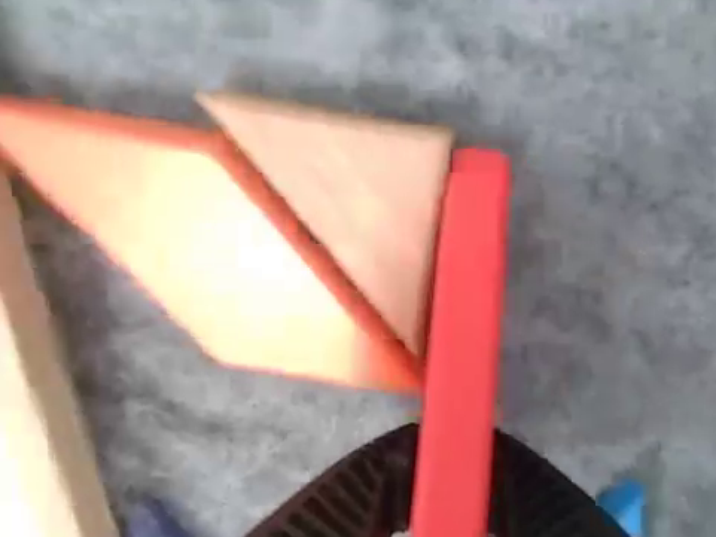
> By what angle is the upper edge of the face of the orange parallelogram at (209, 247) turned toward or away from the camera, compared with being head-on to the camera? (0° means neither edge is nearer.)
Toward by 24 degrees
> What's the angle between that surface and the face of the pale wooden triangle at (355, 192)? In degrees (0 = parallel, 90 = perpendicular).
3 degrees
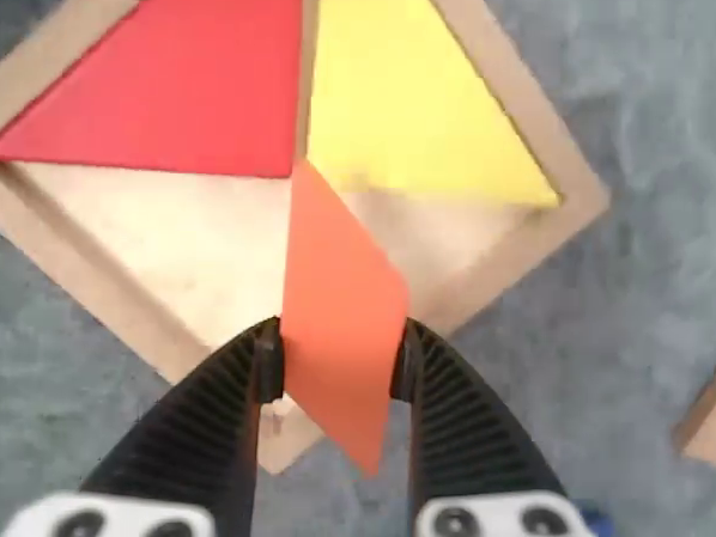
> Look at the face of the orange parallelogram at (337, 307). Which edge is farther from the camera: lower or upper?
Lower
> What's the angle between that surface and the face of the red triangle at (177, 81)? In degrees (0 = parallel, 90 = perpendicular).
9 degrees
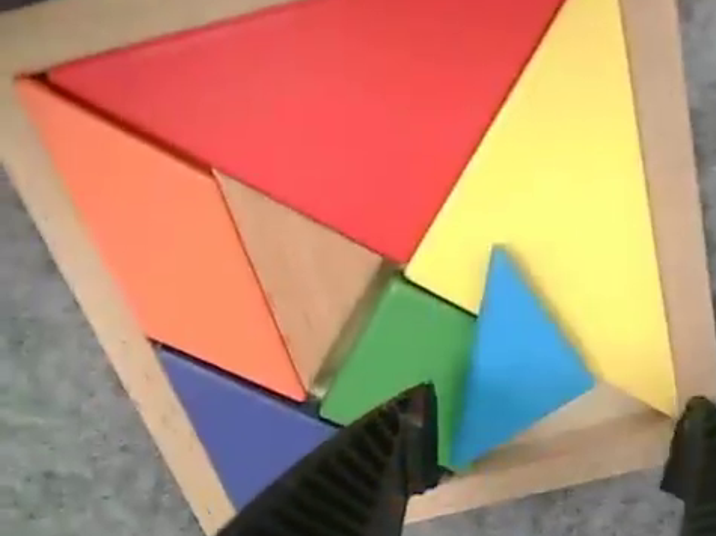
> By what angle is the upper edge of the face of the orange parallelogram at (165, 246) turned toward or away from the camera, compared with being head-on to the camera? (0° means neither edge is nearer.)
Toward by 21 degrees
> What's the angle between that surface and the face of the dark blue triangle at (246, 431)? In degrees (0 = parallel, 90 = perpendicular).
0 degrees
